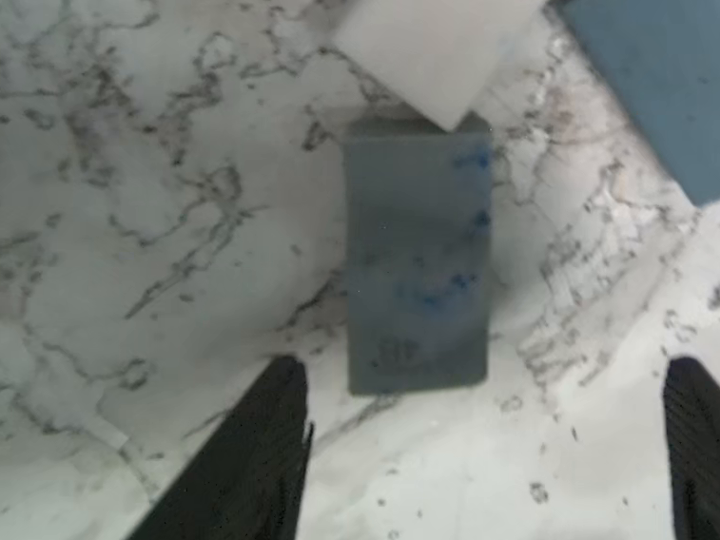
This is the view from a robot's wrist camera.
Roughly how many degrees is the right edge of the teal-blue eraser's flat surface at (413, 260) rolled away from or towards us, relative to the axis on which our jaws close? away from us by 9°
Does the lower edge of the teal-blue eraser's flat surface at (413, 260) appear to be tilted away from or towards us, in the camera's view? away from us
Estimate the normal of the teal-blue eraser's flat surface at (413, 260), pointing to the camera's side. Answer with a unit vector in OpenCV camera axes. x=-0.01, y=0.48, z=-0.88
